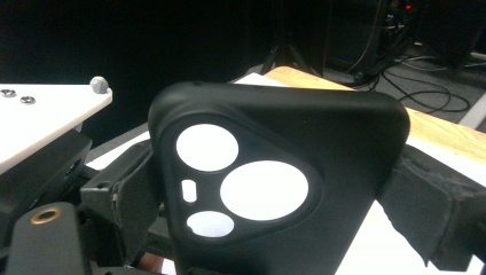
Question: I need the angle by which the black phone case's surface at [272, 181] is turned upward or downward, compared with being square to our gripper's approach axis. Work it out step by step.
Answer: Normal (right, down, forward): (0.05, 0.45, -0.89)
Fingers: (-0.01, -0.31, 0.95)
Result: 9° down

